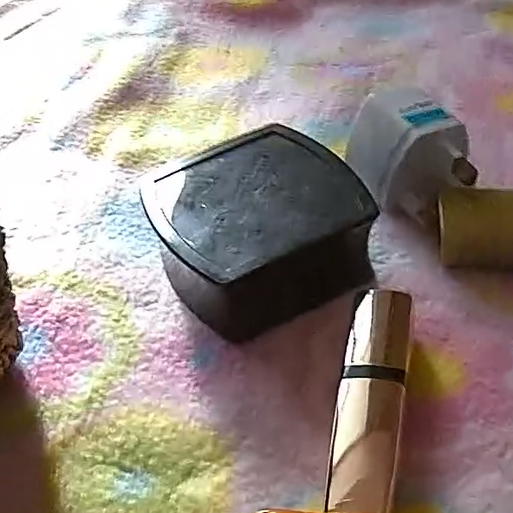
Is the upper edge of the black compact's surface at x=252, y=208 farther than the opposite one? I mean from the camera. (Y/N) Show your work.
Normal (right, down, forward): x=-0.11, y=-0.70, z=-0.71
Result: Y

